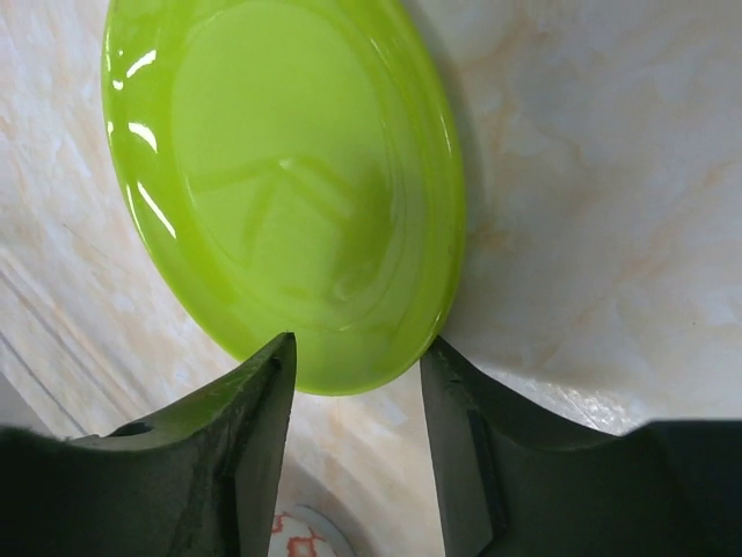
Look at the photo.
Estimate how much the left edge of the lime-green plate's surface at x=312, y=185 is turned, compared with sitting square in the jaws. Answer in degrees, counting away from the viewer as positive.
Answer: 33
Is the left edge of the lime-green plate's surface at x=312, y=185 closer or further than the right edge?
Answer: further
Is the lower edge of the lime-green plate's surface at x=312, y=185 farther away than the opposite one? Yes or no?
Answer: yes
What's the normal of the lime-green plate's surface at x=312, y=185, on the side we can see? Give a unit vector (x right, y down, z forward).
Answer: x=-0.54, y=0.37, z=-0.76
